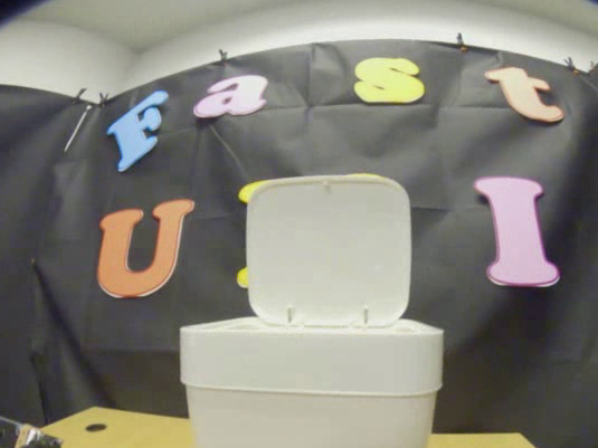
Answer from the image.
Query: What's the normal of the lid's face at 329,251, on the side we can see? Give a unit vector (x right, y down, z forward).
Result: (-0.22, -0.22, -0.95)
